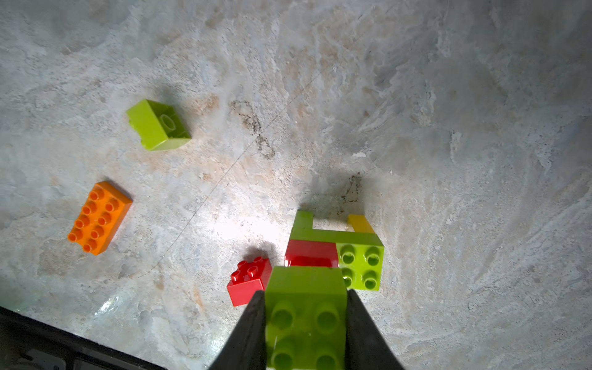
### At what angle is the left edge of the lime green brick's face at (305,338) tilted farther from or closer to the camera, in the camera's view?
0 degrees

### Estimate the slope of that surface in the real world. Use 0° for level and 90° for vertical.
18 degrees

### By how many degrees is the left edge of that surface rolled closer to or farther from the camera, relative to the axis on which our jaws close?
Farther from the camera by 1 degree

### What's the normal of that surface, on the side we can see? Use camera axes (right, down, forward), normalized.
x=-0.05, y=-0.10, z=-0.99

